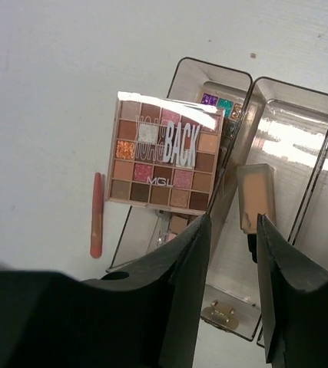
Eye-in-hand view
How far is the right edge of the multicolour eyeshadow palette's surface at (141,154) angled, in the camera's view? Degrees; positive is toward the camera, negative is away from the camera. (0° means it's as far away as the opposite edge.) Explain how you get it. Normal (right, down, forward): [-0.21, 0.08, -0.97]
Result: 16
